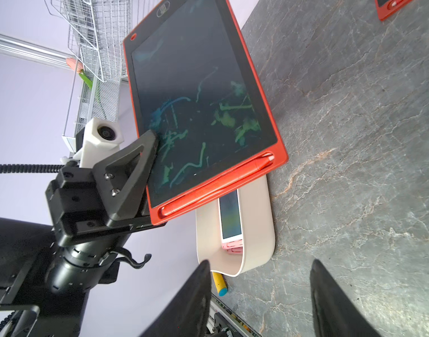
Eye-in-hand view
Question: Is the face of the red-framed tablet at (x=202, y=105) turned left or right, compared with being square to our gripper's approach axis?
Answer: Left

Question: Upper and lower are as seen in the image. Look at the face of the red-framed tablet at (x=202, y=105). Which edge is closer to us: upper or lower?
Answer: Lower

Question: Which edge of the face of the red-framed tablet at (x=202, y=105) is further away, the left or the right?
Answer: Left

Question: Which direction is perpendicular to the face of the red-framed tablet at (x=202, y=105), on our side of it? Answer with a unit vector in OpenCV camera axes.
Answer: x=-0.61, y=-0.11, z=-0.79

